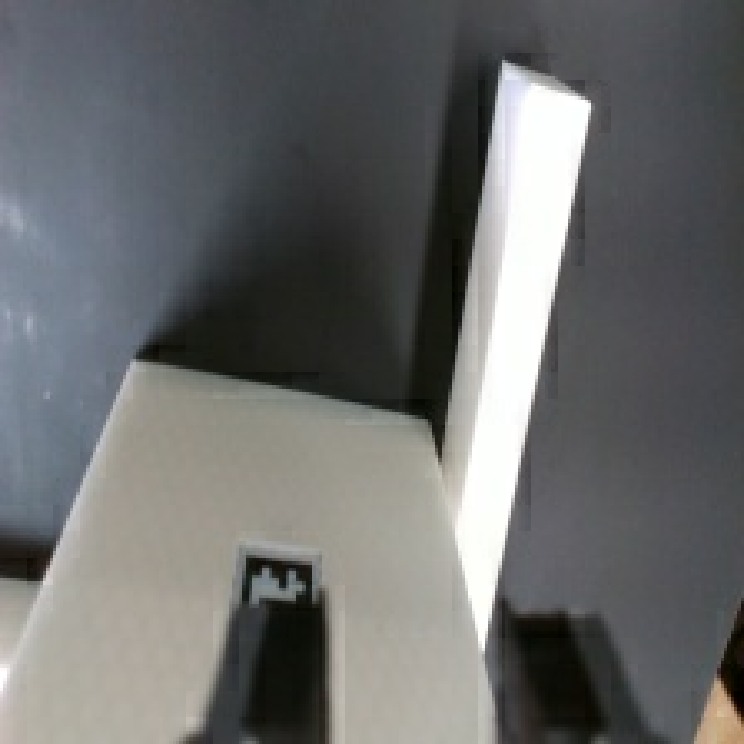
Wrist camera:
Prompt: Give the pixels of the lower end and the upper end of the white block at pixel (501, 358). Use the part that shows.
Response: (462, 630) and (542, 74)

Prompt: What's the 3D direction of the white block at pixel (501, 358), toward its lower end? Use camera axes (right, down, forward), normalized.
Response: x=-0.14, y=0.91, z=0.39

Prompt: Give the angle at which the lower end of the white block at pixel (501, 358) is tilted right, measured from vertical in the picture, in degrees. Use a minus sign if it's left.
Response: -8

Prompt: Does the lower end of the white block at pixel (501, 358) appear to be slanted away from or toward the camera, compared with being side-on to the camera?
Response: Away.

